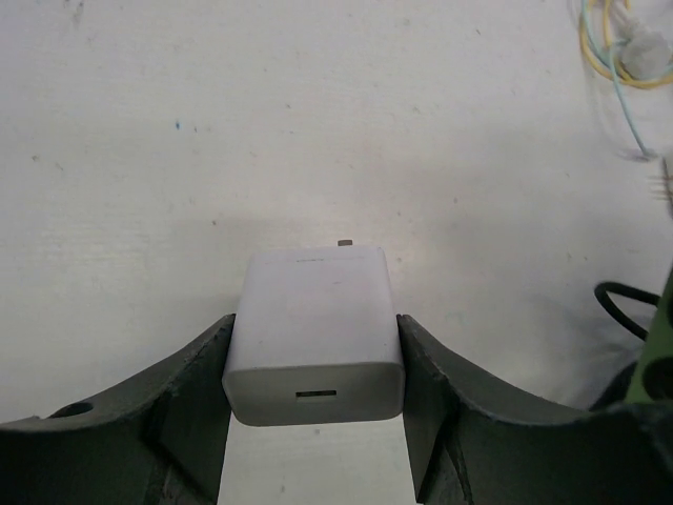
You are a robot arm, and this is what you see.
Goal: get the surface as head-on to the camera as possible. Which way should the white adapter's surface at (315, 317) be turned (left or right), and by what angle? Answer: Turn it right by 6°.
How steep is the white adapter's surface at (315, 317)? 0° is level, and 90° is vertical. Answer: 46°.
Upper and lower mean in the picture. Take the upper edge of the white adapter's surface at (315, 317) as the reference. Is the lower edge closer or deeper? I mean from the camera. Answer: Closer.
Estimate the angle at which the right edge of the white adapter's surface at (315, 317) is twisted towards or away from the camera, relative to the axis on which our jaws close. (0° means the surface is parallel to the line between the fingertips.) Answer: Towards by 3°.
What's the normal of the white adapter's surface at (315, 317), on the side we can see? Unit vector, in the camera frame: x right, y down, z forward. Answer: [-0.04, -0.78, -0.62]
